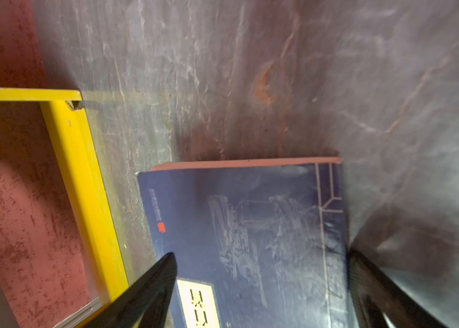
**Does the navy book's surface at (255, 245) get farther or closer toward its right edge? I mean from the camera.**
closer

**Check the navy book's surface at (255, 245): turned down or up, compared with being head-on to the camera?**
down

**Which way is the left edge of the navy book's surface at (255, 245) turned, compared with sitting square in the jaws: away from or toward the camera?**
away from the camera

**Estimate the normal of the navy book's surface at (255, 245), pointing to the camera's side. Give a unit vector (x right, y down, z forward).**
x=-0.53, y=0.24, z=-0.82

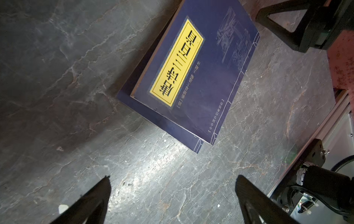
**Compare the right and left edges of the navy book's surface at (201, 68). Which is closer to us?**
the left edge

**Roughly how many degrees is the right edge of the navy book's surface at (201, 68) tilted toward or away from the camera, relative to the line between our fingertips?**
away from the camera by 28 deg

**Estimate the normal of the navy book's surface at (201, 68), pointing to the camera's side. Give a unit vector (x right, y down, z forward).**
x=0.51, y=0.11, z=-0.85

